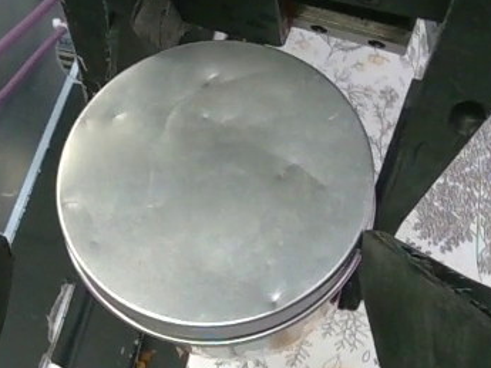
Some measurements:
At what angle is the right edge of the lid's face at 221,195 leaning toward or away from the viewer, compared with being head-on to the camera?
5° toward
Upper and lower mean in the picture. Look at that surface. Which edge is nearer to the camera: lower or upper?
Lower
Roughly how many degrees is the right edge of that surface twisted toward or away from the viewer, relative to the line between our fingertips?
6° toward
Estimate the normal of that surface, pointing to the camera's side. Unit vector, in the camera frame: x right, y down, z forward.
[-0.04, -0.43, -0.90]
